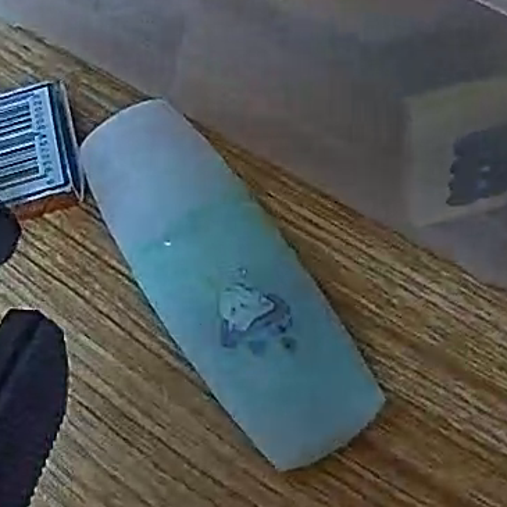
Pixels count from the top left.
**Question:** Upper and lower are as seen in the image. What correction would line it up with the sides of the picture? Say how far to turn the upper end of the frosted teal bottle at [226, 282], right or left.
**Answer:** turn it 33° right

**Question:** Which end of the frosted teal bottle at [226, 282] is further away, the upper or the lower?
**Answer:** upper

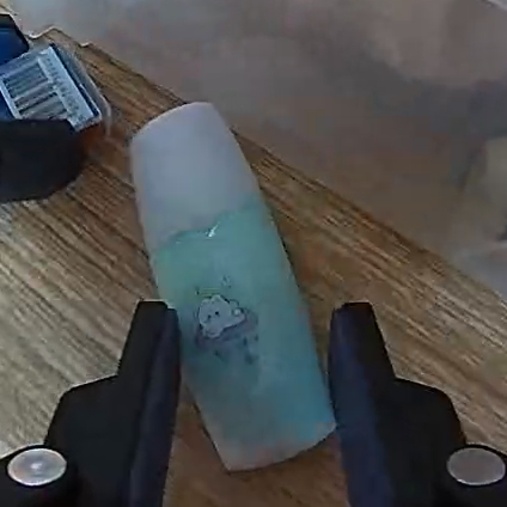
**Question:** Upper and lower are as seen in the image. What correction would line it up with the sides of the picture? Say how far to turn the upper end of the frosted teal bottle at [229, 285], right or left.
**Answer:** turn it 18° right

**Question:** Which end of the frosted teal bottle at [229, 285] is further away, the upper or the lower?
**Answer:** upper

